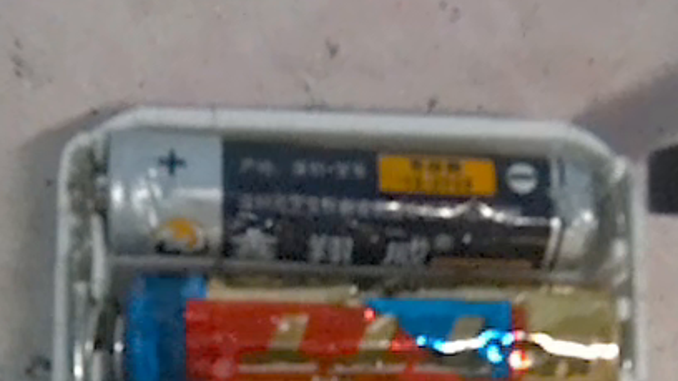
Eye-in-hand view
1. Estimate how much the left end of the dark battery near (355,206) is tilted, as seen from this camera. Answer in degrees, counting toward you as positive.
4
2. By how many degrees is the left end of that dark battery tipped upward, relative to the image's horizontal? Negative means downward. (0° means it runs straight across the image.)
2
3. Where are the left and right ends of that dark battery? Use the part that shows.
(105,196) and (605,216)
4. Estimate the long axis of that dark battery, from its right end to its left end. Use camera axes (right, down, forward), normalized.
[-1.00, -0.04, -0.06]
